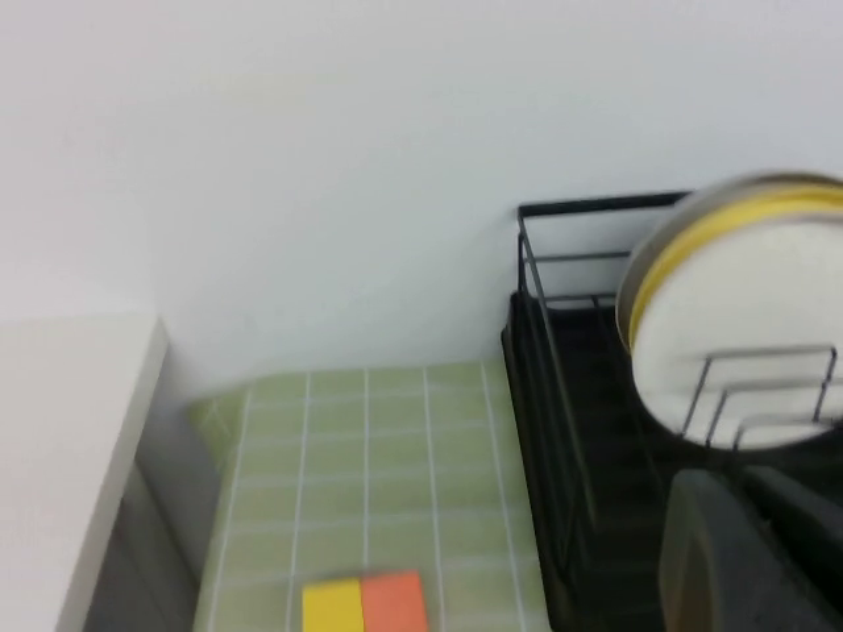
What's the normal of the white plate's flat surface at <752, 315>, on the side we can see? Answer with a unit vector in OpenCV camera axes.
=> [0.01, 0.51, -0.86]
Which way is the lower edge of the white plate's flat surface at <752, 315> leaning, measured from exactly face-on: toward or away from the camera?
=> away
